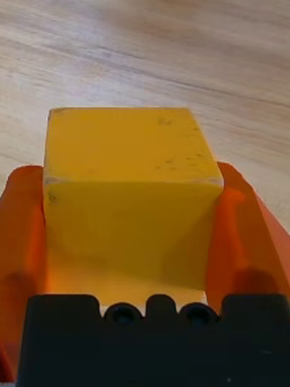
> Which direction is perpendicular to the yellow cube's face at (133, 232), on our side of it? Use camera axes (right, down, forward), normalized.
[0.09, 0.57, -0.81]
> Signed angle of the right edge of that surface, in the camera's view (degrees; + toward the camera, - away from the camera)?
-5
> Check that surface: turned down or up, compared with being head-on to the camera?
down
